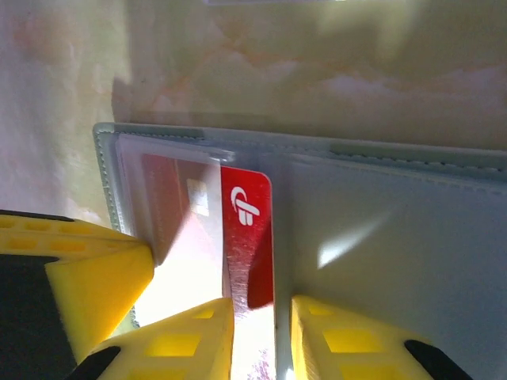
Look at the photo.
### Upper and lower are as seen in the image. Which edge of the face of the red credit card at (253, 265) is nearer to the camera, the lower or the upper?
Upper.

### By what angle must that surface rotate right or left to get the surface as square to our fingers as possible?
Turn it right by 35 degrees.

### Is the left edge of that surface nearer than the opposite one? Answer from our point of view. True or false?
False.

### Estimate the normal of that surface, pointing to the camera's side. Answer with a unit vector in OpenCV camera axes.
x=-0.58, y=0.29, z=-0.76

